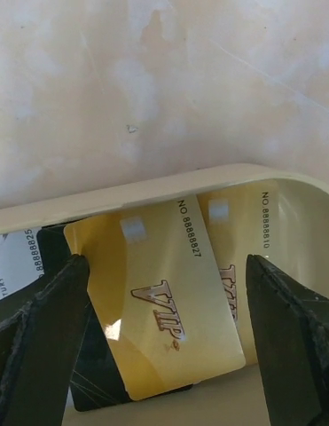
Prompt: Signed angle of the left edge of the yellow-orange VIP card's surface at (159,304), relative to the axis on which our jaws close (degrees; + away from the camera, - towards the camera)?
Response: -7

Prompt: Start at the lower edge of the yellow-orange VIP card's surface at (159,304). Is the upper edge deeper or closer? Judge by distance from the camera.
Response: Closer

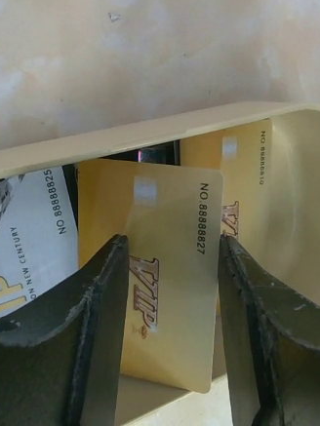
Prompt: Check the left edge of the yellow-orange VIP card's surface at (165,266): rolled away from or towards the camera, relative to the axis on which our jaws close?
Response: Away from the camera

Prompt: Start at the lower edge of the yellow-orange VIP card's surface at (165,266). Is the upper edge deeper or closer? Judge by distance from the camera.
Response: Closer

